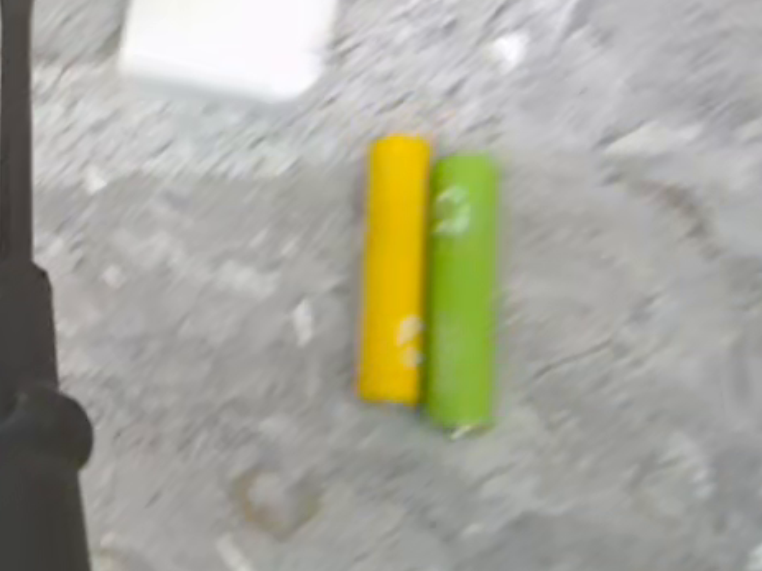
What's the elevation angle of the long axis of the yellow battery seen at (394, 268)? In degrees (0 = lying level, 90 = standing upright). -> 1°.
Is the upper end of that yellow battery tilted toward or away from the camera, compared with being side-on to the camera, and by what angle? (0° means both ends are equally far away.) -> Away by 14°.
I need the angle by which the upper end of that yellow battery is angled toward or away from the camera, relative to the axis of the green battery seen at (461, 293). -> Away by 1°.
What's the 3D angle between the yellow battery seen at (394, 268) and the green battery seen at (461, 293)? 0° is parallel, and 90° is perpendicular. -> 1°.
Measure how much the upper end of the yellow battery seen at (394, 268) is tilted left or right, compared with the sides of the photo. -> Right by 3°.
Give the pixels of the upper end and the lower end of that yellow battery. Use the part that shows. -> (400, 135) and (387, 402)
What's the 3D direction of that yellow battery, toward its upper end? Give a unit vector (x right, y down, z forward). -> [0.06, -0.97, 0.22]
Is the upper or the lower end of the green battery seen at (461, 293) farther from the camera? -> Upper.
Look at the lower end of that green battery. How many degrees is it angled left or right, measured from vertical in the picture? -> Left by 2°.
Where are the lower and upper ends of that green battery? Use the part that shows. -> (455, 433) and (467, 153)
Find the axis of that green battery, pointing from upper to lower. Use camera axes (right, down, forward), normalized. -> [-0.06, 0.98, -0.20]
